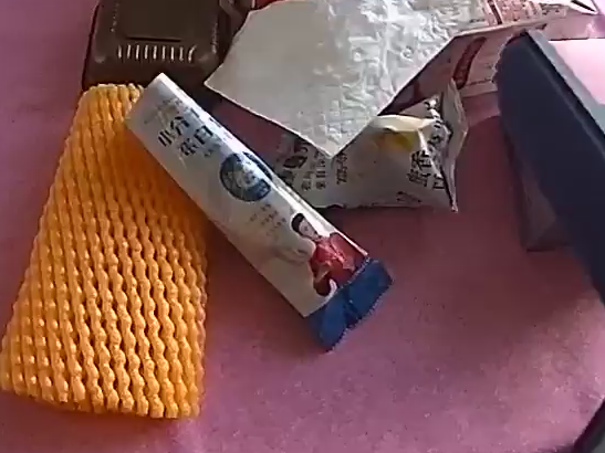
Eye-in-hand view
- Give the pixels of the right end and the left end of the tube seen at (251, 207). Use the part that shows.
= (369, 315) and (139, 92)
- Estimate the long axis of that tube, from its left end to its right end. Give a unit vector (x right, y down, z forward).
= x=0.69, y=0.69, z=0.19
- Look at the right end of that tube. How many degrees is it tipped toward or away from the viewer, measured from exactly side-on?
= 7 degrees away
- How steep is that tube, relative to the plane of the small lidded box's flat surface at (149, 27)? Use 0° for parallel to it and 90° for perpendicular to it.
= 22 degrees
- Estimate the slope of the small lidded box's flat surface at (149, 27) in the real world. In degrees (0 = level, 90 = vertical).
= 1 degree
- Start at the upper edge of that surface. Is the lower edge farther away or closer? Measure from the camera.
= Closer
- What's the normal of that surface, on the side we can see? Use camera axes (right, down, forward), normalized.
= x=0.10, y=-0.41, z=-0.91
